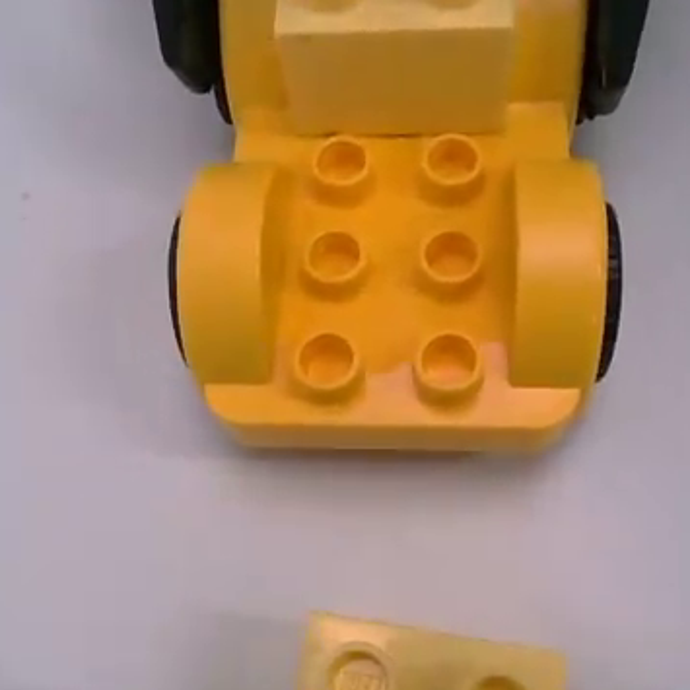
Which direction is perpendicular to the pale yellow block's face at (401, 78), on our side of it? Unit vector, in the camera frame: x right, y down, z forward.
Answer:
x=-0.08, y=0.81, z=-0.58
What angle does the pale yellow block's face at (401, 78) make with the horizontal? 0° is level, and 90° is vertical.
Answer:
81 degrees
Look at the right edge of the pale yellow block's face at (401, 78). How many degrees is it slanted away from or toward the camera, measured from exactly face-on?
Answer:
Toward by 3 degrees
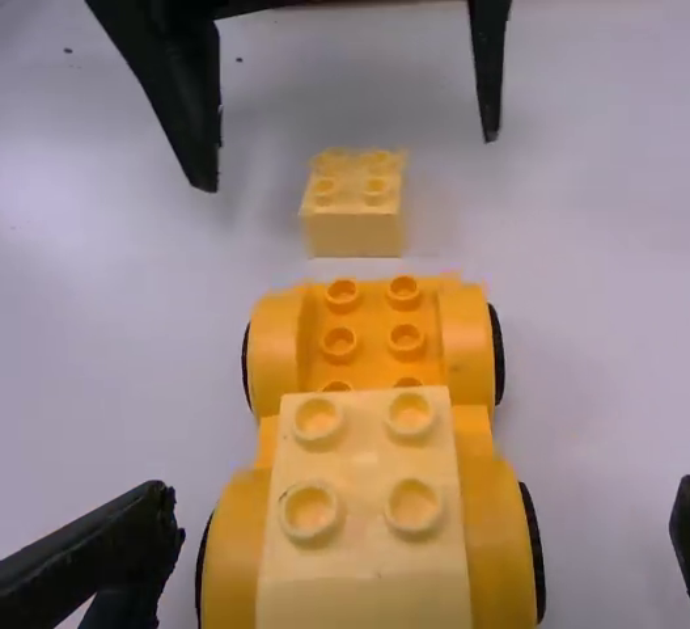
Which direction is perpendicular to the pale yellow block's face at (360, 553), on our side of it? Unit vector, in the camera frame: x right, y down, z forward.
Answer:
x=-0.12, y=-0.69, z=-0.71
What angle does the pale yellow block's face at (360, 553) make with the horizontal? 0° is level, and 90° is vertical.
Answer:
4 degrees
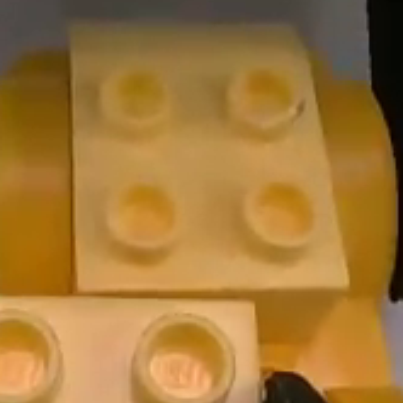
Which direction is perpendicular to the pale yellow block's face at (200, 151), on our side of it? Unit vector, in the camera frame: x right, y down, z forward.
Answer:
x=0.12, y=-0.39, z=-0.91
